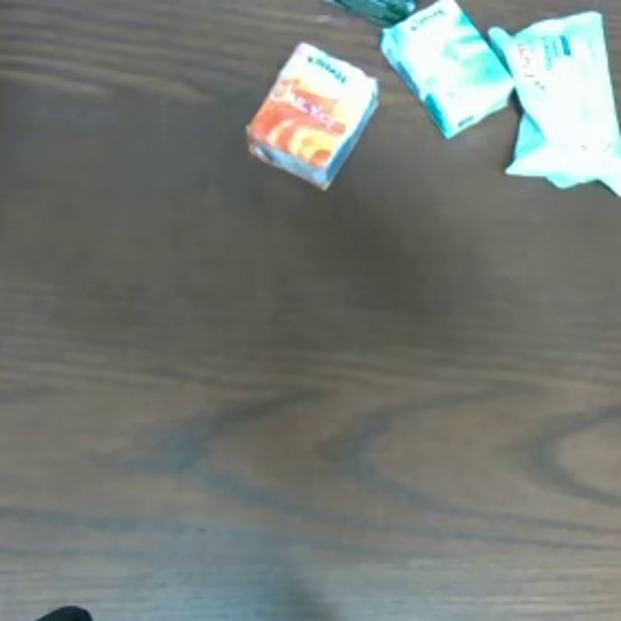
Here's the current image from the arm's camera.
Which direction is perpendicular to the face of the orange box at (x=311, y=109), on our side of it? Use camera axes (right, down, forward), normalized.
[0.09, -0.34, -0.94]
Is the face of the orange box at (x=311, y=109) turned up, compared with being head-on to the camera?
Yes.
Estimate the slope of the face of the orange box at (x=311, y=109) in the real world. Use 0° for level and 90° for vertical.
4°.
